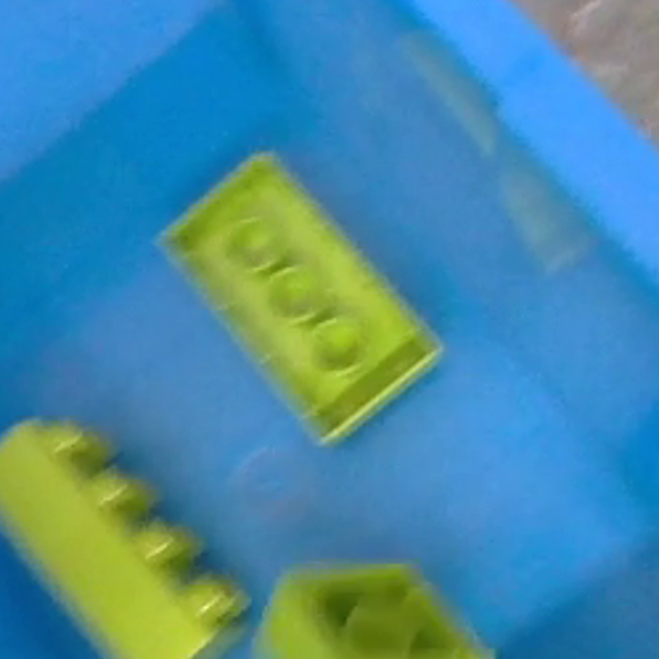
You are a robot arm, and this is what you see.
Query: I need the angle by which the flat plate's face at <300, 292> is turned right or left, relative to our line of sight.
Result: Left by 12 degrees
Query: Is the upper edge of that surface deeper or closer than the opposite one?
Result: Deeper
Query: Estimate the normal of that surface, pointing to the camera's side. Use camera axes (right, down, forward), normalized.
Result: (-0.18, -0.20, -0.96)
